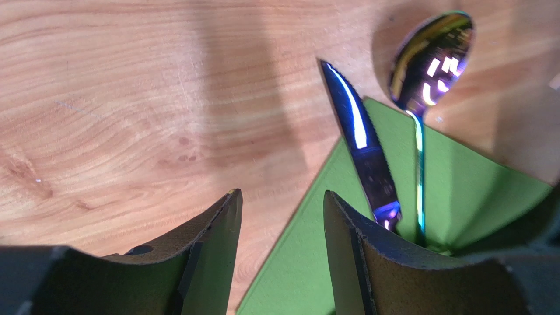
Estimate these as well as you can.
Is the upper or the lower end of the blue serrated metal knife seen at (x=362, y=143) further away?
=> the lower end
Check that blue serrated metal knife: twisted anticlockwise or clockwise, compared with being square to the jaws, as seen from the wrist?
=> anticlockwise
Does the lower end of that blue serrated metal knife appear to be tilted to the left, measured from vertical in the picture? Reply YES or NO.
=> NO
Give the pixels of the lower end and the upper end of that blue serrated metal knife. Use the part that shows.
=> (x=395, y=232) and (x=330, y=56)
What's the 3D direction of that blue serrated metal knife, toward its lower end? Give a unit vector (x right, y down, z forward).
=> (0.44, 0.79, 0.43)
